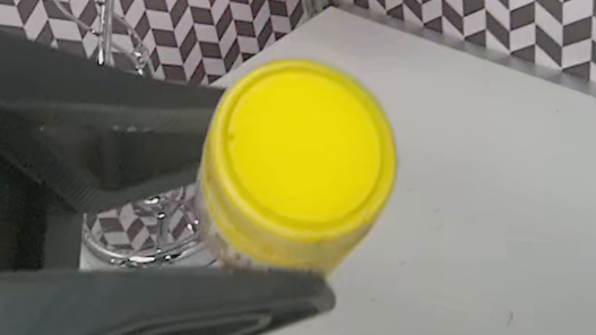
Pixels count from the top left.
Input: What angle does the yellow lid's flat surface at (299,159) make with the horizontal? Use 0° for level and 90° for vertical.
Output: 42 degrees
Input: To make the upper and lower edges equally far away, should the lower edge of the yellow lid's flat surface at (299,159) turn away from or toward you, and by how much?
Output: turn it away from me by 15 degrees
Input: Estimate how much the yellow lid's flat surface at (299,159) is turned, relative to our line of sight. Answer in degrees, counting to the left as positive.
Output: -13
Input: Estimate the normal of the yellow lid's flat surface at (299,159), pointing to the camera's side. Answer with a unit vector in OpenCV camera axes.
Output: [0.22, -0.25, -0.94]
